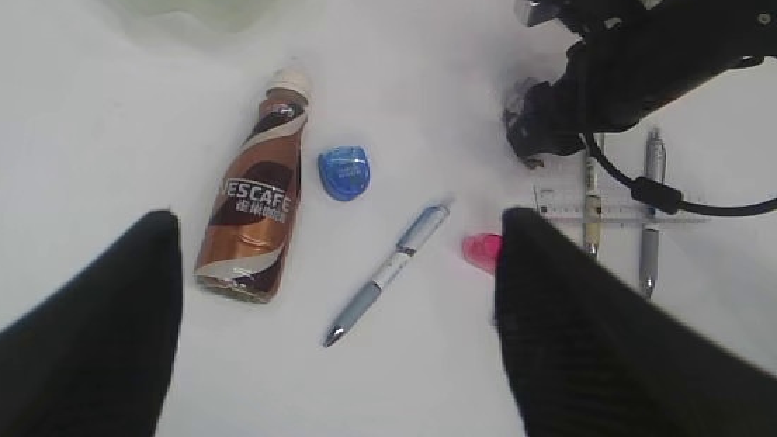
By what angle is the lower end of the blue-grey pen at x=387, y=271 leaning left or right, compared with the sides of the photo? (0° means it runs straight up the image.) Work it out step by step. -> Ends: lower x=325, y=347; upper x=448, y=198
Result: 40 deg left
